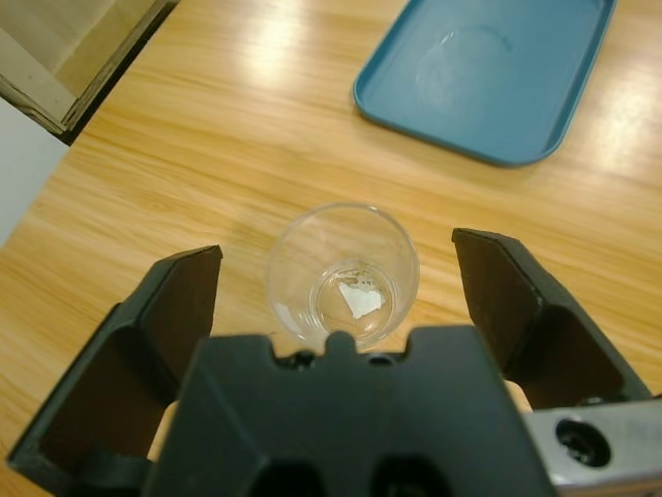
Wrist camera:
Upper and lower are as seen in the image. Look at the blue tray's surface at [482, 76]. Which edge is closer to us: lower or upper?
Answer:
lower
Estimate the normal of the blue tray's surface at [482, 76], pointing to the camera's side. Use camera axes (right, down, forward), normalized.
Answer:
(-0.17, -0.36, -0.92)
